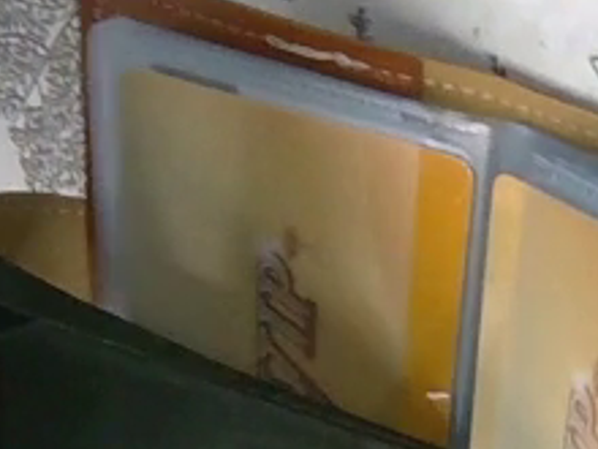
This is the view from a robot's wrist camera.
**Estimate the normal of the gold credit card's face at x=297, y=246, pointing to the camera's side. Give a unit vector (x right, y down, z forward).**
(-0.62, 0.24, -0.74)

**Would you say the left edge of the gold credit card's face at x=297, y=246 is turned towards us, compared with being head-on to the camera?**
no

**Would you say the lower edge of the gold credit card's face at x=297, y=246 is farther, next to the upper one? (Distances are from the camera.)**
yes

